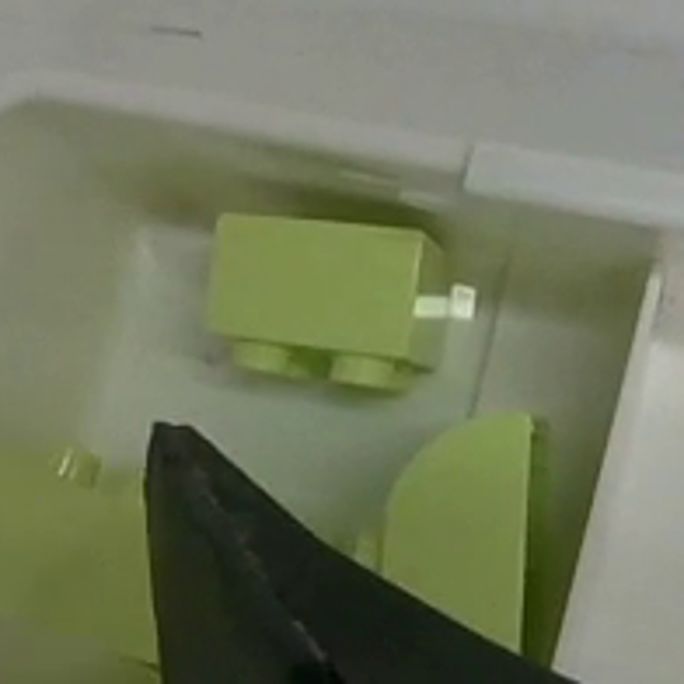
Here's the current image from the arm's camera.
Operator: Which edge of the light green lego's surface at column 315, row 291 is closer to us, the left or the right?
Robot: right
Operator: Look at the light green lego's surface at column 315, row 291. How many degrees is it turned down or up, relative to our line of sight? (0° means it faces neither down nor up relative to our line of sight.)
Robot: 3 degrees up
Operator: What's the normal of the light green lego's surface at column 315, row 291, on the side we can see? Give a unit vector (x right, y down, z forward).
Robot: [-0.22, -0.02, -0.98]
